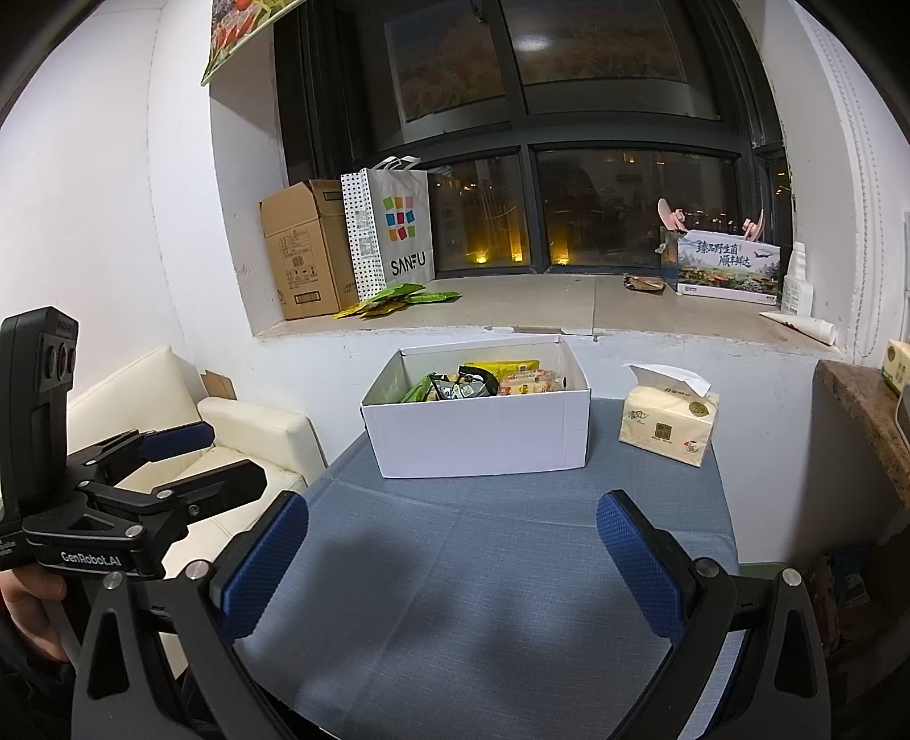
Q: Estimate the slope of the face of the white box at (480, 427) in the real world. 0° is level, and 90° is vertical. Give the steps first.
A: Normal (right, down, forward): [-0.09, 0.42, -0.90]
Up: [-0.14, -0.91, -0.40]
Result: 89°
